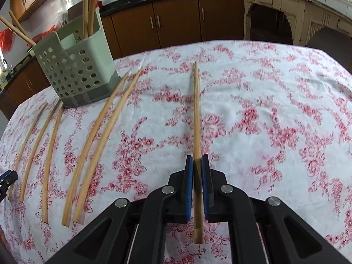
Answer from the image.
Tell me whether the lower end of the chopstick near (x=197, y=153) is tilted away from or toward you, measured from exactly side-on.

toward me

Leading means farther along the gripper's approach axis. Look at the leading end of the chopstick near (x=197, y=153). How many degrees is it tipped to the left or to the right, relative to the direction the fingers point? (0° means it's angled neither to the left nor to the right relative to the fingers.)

1° to the left

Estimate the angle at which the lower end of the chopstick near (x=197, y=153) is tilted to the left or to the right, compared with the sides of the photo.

1° to the right

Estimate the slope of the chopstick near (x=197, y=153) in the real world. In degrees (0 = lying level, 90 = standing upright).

2°

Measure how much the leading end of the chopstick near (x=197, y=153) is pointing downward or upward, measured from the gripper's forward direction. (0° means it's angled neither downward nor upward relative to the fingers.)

31° upward

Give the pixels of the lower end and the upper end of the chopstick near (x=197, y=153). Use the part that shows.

(x=198, y=243) and (x=196, y=61)

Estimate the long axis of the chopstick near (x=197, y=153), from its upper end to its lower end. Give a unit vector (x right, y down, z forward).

(-0.08, 0.77, -0.63)

